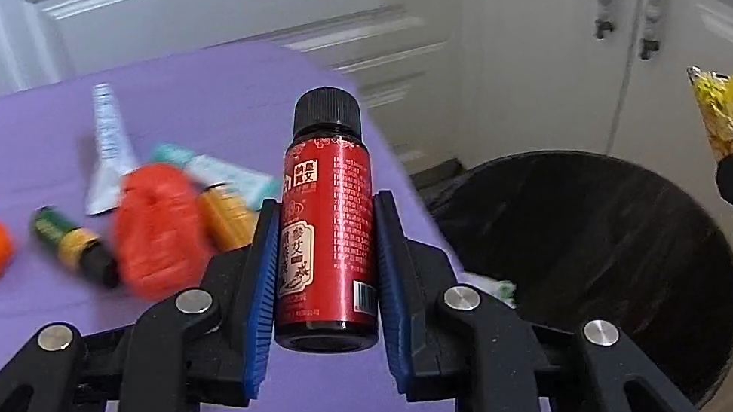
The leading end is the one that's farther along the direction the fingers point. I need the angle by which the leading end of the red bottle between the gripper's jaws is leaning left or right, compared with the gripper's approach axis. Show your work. Ends: upper (326, 88); lower (326, 352)
Axis, lower to upper (right, down, forward): x=-0.05, y=-0.85, z=0.52
Fingers: x=-0.09, y=-0.48, z=0.87
Result: 0°
